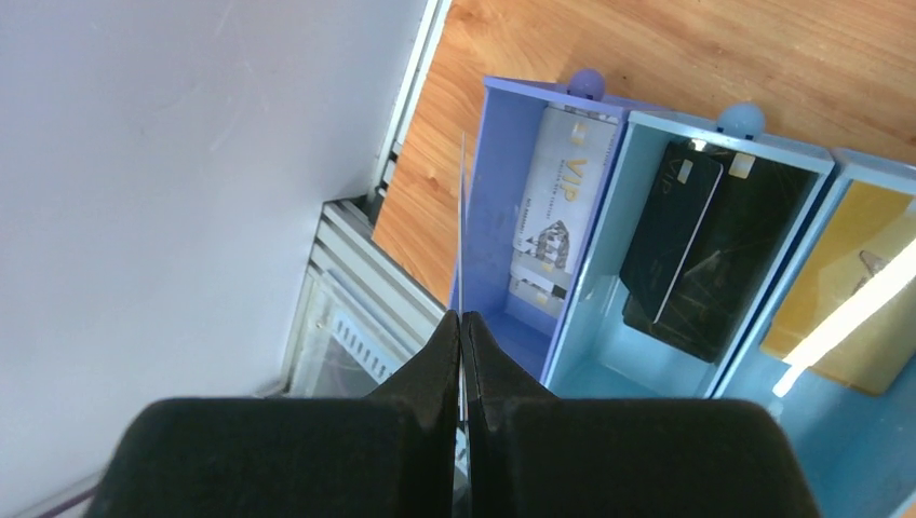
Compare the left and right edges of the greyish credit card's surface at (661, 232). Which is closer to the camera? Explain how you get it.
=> Normal (right, down, forward): (-0.97, -0.13, -0.19)
Result: the right edge
